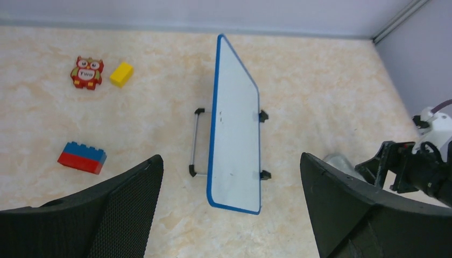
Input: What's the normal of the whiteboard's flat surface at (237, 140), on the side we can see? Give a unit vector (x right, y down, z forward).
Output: x=0.90, y=-0.14, z=-0.41
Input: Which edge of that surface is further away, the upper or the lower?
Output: upper
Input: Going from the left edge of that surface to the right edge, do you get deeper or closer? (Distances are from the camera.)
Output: deeper
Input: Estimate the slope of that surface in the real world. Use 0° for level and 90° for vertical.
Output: 50 degrees
